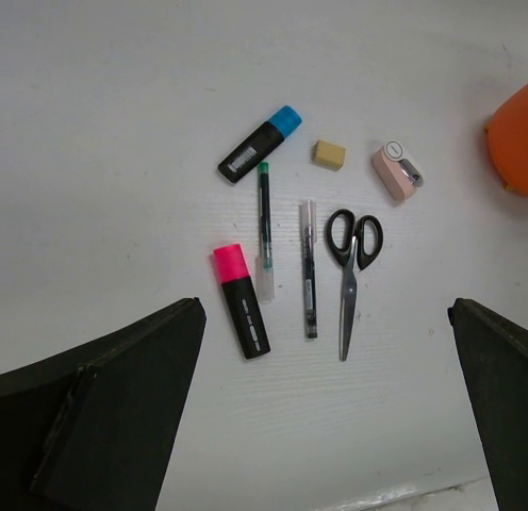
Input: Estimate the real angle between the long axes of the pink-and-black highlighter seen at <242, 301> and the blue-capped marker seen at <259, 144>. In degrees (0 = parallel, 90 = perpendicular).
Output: 59°
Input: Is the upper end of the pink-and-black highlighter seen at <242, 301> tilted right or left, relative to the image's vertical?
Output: left
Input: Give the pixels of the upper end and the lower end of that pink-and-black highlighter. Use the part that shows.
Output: <225, 246> and <258, 356>
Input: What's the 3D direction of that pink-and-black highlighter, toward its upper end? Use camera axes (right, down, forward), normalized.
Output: (-0.29, -0.95, 0.13)
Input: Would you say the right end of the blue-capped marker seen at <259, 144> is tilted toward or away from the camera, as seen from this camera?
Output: away
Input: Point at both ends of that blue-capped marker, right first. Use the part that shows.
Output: <296, 112> and <224, 176>
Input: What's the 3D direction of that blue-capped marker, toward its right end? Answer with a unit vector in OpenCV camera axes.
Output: (0.65, -0.70, 0.28)
